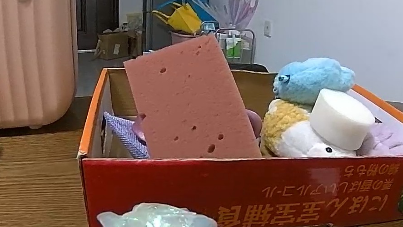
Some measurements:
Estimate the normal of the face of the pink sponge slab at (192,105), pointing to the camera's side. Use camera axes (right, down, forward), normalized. x=-0.09, y=-0.32, z=-0.94
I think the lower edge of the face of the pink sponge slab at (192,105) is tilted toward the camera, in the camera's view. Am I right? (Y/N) Y
